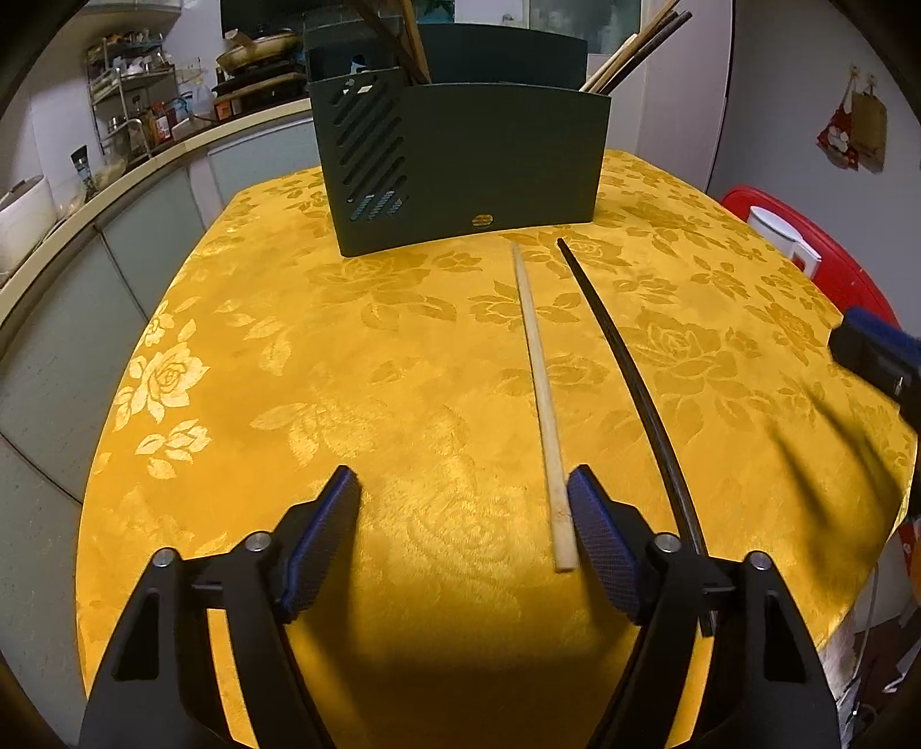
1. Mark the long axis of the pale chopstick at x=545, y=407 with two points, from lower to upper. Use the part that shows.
x=565, y=571 and x=513, y=243
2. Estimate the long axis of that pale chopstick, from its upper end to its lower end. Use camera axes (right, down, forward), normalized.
(-0.01, 0.76, -0.66)
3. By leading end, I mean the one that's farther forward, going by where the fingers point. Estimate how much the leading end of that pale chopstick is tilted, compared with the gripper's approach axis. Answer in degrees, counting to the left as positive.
-1
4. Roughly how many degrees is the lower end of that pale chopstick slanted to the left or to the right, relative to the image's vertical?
9 deg to the right
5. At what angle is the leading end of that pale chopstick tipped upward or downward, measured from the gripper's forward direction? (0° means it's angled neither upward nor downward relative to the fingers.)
35 deg upward
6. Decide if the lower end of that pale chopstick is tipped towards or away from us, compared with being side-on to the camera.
Towards us
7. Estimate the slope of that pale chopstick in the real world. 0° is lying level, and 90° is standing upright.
0 deg
